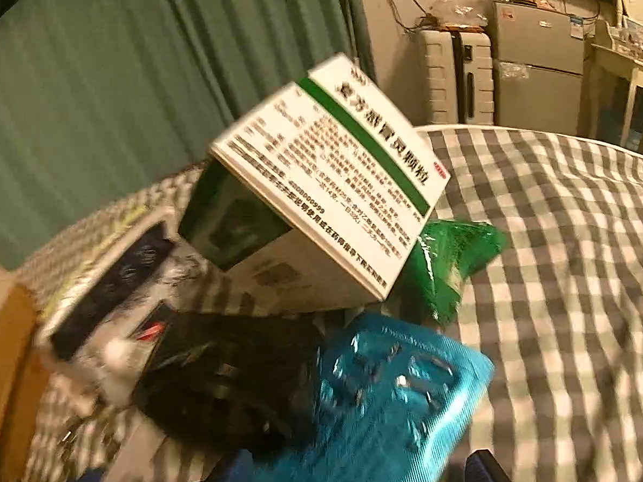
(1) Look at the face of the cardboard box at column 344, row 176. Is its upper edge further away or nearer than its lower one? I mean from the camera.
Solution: Further away.
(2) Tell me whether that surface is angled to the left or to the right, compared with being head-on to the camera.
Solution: Right.
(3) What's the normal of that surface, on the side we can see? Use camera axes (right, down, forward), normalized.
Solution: x=0.48, y=-0.22, z=-0.85
